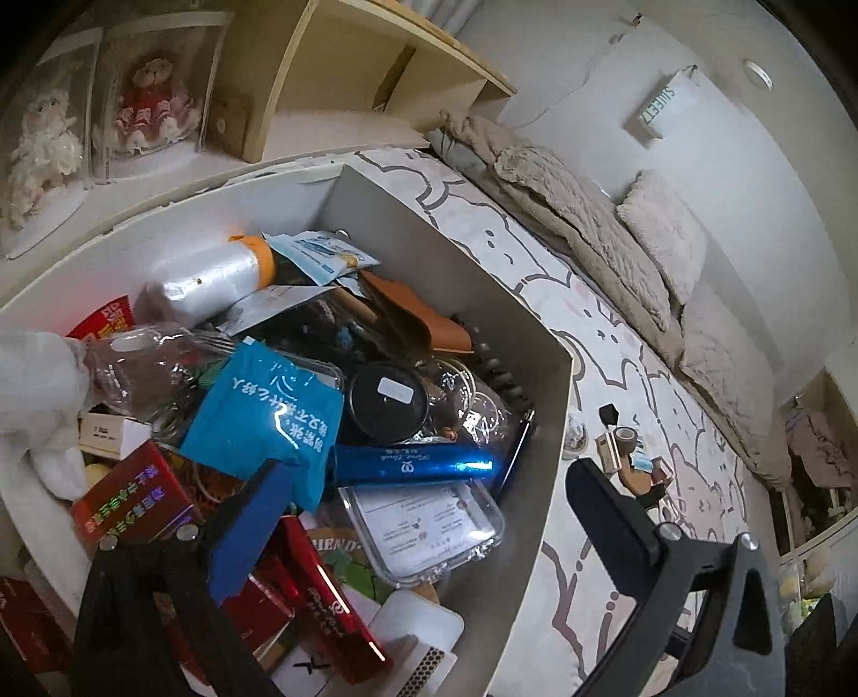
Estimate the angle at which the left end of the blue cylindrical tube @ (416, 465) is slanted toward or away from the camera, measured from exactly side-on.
toward by 21 deg
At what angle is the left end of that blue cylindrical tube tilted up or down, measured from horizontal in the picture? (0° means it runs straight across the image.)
down by 2 deg
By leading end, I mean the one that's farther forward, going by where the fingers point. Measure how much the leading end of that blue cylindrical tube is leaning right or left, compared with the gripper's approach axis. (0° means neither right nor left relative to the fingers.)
right by 71 deg
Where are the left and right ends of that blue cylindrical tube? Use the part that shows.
(333, 465) and (498, 460)
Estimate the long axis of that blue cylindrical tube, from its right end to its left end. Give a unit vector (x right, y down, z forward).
[-0.93, -0.09, -0.36]
